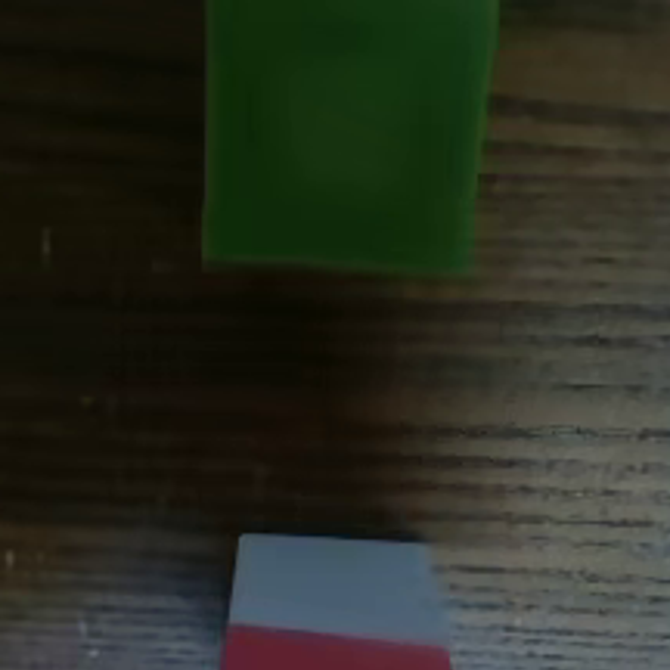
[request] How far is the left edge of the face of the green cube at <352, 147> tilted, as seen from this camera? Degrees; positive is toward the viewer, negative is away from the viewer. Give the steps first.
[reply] Normal (right, down, forward): (0.06, 0.29, -0.96)
Result: 4
